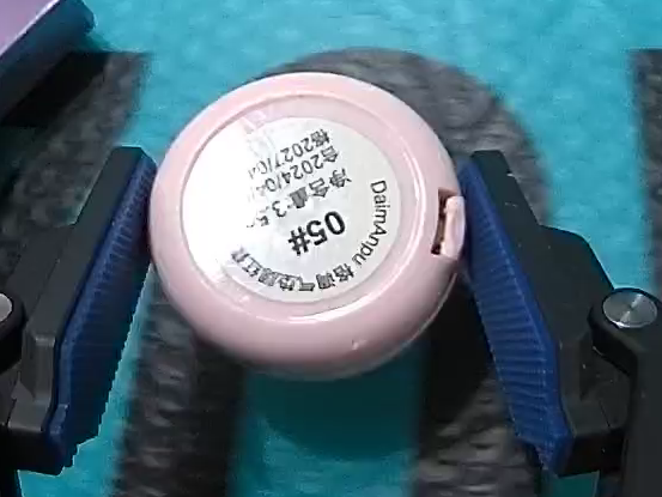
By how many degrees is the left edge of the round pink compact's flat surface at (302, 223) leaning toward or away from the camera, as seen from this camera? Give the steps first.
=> Normal (right, down, forward): x=-0.07, y=-0.27, z=-0.96
Result: 6 deg away from the camera
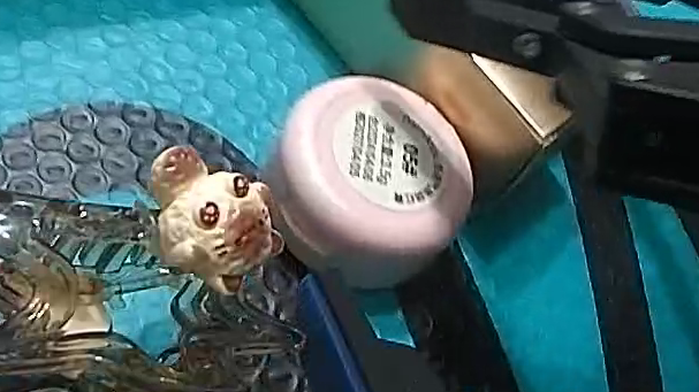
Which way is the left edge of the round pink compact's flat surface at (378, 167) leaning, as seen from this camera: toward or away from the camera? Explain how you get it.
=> Normal (right, down, forward): x=0.37, y=-0.48, z=-0.79
Result: toward the camera
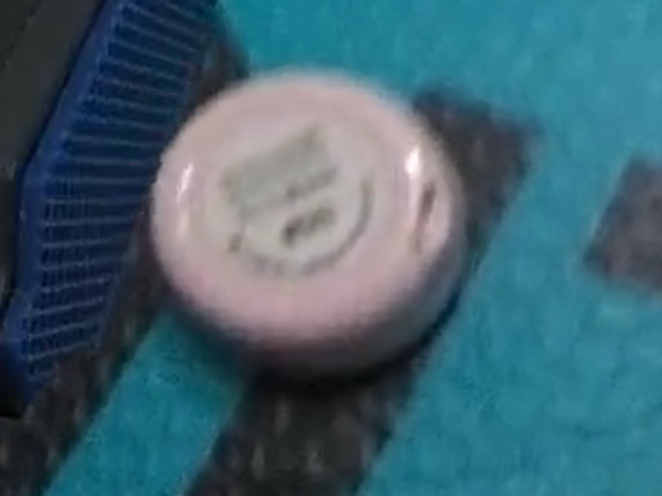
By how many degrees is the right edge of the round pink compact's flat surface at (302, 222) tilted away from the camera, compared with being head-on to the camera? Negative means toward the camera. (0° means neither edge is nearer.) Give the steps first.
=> Normal (right, down, forward): x=-0.21, y=-0.31, z=-0.93
Result: -14
